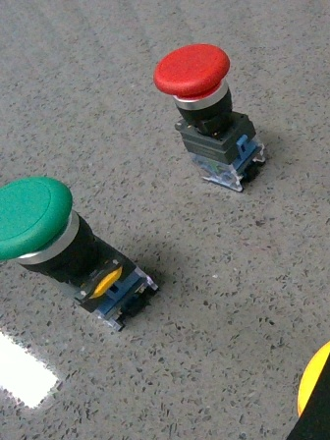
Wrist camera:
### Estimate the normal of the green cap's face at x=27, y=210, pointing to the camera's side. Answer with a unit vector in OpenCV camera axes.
x=-0.33, y=-0.60, z=-0.73

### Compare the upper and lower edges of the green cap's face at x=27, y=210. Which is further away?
Upper

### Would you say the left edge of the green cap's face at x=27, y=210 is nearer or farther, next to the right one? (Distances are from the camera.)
Farther

